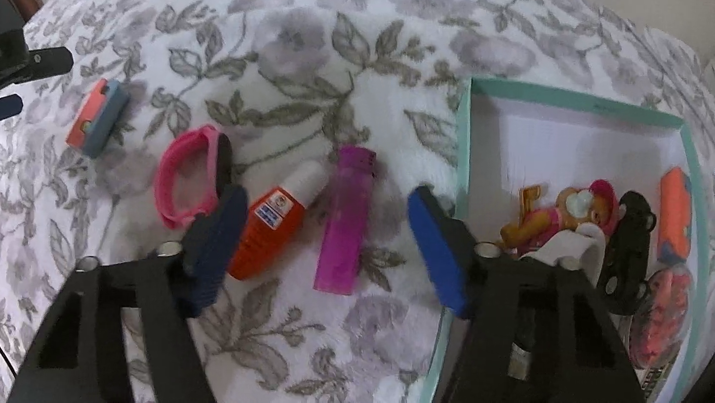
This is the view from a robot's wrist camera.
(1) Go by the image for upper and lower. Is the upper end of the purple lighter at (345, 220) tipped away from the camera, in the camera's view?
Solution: Yes.
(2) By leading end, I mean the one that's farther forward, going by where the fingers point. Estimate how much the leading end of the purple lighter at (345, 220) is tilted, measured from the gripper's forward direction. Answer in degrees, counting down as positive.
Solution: -45
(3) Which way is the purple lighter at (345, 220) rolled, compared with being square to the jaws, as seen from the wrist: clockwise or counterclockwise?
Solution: Clockwise.
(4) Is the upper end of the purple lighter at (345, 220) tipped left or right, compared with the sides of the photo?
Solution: Right.
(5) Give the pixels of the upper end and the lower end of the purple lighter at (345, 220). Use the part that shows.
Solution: (356, 146) and (333, 293)
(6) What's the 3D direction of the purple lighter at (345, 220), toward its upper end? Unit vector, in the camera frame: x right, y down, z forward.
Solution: (0.13, -0.96, 0.23)
